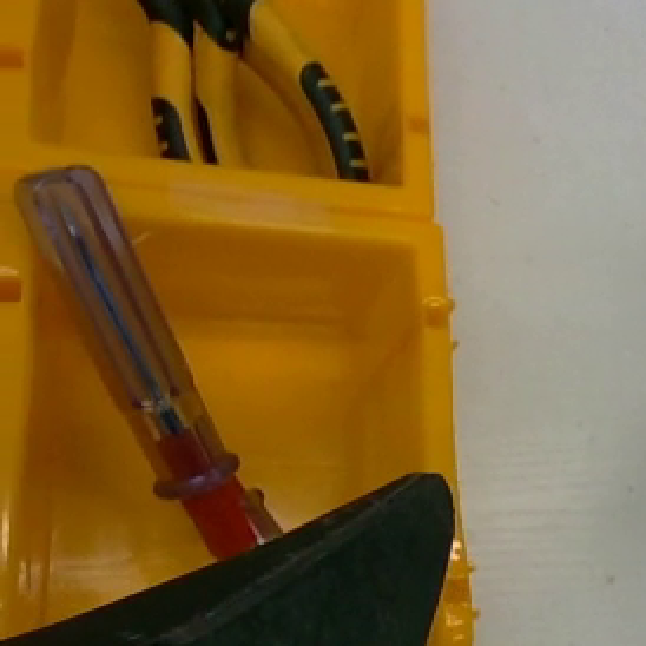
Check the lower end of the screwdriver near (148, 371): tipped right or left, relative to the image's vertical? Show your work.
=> Ends: lower (238, 554); upper (49, 170)
Result: right
